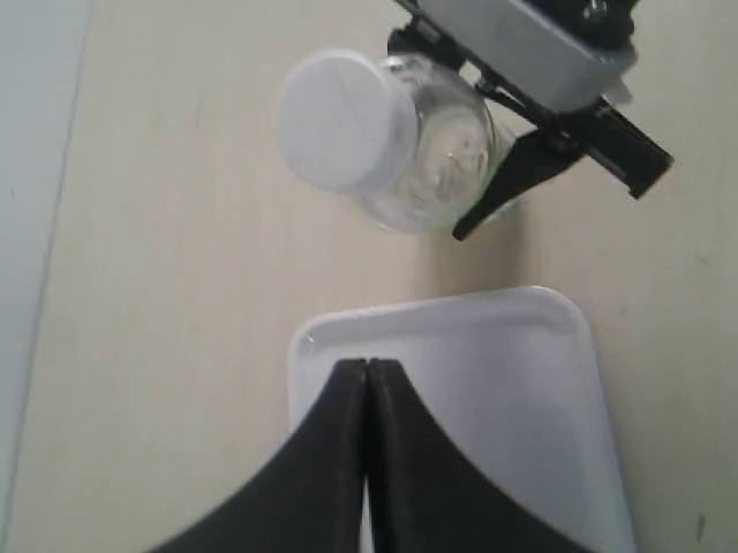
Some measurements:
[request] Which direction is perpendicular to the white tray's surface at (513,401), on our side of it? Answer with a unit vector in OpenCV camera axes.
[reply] (-0.31, -0.20, -0.93)
